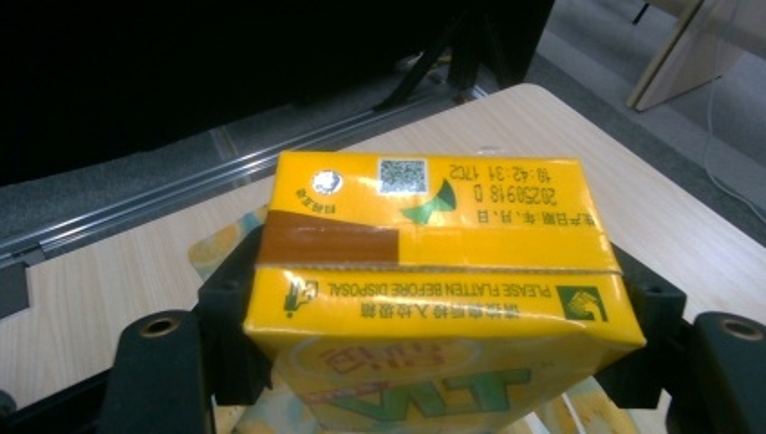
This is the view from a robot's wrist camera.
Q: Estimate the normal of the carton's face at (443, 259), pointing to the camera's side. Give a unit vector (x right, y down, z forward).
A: (0.02, -0.53, -0.85)
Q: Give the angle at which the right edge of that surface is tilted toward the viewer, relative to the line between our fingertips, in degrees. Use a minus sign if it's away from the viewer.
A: -1
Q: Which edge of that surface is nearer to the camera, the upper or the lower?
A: lower
